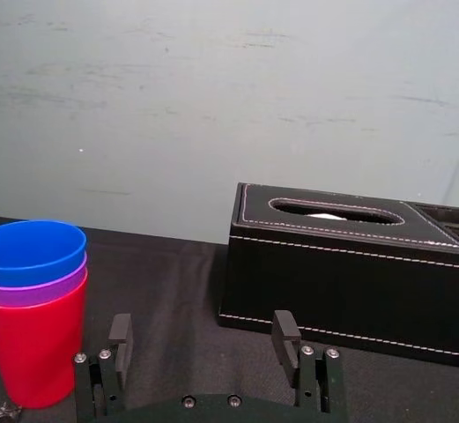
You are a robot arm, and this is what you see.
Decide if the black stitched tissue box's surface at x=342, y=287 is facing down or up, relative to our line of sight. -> Down
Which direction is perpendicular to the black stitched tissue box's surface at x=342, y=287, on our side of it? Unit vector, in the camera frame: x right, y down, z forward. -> [-0.04, 0.36, -0.93]
